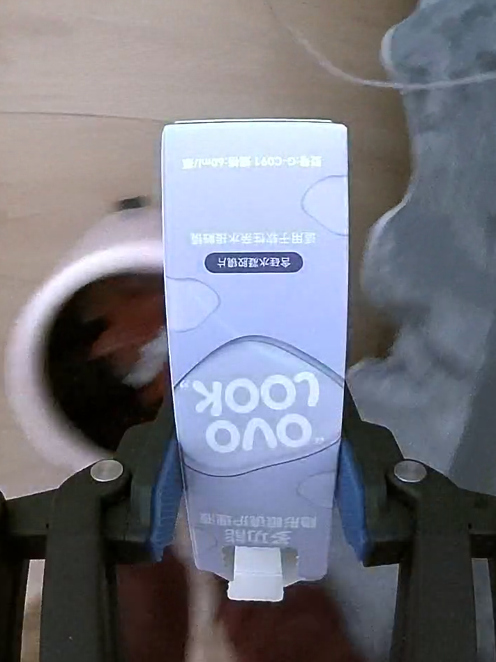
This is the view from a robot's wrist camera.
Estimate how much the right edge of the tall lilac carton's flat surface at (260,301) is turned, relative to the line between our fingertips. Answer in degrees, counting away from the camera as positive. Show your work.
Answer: Normal (right, down, forward): (-0.08, 0.21, -0.97)
Line between the fingertips: (1.00, 0.01, 0.00)
Result: -5
